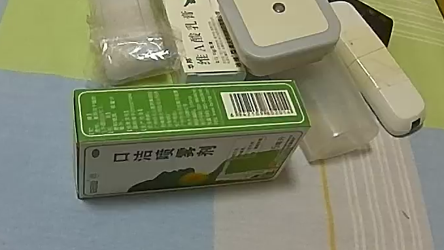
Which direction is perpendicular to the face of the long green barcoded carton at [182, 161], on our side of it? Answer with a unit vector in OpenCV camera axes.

(0.25, 0.80, -0.55)

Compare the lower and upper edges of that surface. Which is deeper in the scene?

lower

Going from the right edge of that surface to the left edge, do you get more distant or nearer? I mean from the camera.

nearer

